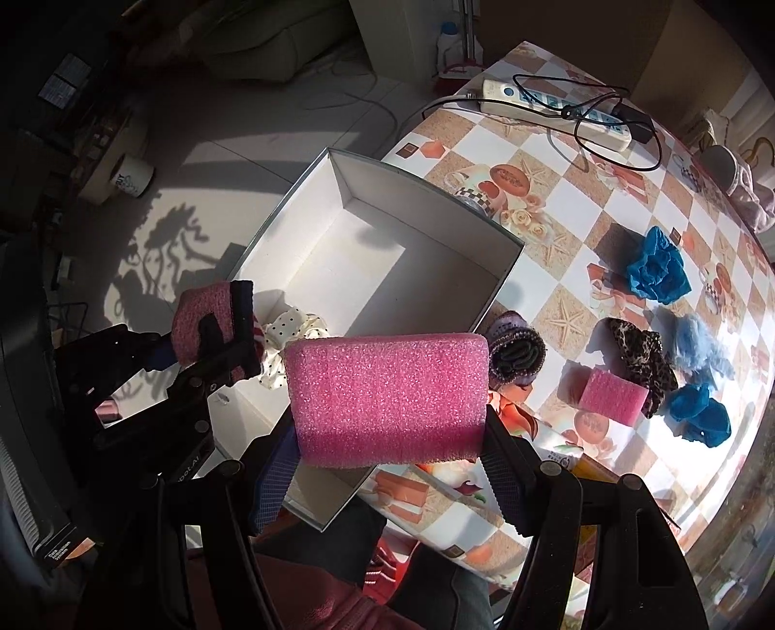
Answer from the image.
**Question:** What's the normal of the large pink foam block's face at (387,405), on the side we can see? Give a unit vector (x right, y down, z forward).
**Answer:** x=-0.02, y=0.03, z=-1.00

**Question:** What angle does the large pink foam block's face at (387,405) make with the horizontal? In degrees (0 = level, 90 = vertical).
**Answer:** 14 degrees.

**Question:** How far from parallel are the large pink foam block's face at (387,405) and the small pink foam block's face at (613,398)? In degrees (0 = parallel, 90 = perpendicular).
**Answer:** 41 degrees.

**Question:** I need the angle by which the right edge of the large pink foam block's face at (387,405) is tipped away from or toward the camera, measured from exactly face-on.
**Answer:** 1 degree toward the camera.

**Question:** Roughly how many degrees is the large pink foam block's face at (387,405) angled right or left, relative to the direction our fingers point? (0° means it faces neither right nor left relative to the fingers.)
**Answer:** 1 degree left.

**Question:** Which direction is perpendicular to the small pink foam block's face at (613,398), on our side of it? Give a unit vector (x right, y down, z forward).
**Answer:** x=-0.64, y=-0.15, z=-0.75

